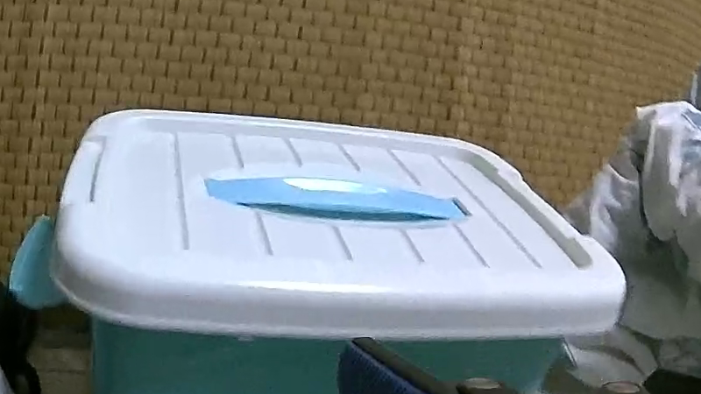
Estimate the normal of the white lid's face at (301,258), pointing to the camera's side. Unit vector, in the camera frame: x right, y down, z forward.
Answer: x=0.20, y=-0.92, z=-0.35
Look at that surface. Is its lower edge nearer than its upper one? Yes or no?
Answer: yes
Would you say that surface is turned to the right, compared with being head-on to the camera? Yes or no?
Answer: yes
